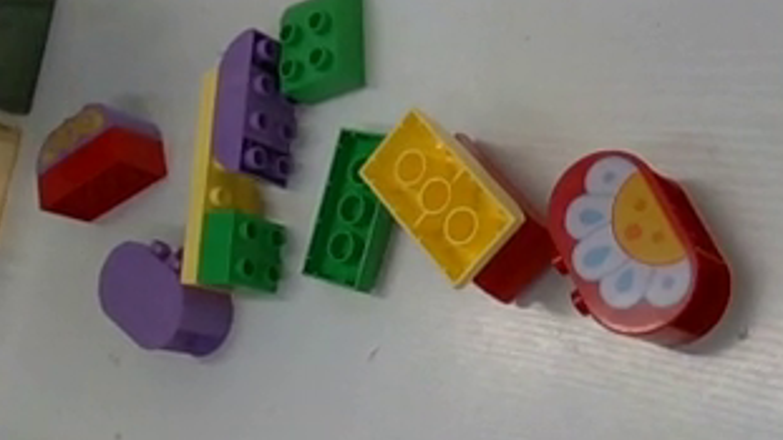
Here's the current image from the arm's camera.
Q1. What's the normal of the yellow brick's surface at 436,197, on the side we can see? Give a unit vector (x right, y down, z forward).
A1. [-0.58, -0.17, -0.80]

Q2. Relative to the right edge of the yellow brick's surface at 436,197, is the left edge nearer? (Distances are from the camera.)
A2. no

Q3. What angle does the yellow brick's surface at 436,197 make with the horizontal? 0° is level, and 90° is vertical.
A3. 2°

